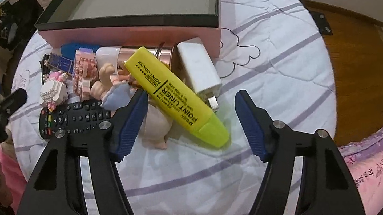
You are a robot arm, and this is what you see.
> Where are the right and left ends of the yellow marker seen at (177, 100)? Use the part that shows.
(225, 143) and (133, 54)
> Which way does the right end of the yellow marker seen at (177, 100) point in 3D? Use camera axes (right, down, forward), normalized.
[0.70, 0.67, 0.25]
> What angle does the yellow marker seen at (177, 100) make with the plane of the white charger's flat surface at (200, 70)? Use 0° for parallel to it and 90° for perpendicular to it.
19 deg
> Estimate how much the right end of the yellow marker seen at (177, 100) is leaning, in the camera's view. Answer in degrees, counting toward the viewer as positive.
-11
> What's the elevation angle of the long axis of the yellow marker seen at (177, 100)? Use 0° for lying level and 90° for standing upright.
28 deg
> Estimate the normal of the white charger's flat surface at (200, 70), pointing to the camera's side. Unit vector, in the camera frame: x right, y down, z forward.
[0.04, -0.18, -0.98]
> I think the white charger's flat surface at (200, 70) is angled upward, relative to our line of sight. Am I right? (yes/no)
yes
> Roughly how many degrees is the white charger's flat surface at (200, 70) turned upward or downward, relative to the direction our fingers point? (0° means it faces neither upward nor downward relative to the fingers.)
44 deg upward
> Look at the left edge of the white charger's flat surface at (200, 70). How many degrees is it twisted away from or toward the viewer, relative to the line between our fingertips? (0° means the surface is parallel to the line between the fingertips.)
2 deg toward the viewer
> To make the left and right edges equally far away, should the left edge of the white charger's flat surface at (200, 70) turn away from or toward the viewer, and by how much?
turn it 6 deg away from the viewer
